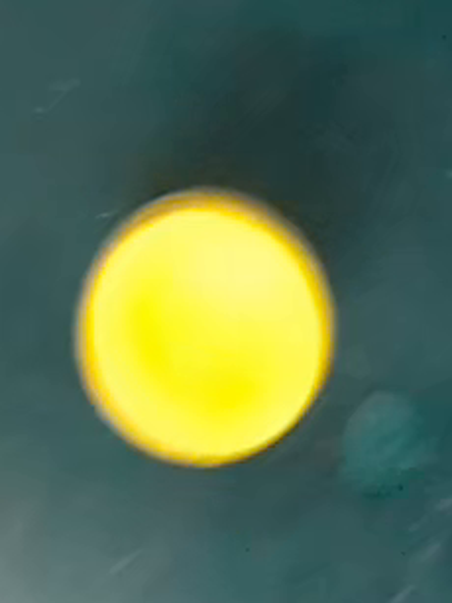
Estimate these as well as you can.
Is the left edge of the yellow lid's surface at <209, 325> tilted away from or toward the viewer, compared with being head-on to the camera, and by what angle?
toward by 2°
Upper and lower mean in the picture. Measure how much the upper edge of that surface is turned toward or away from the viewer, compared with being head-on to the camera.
toward by 2°
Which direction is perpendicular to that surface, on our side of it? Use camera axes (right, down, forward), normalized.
[0.05, 0.02, -1.00]
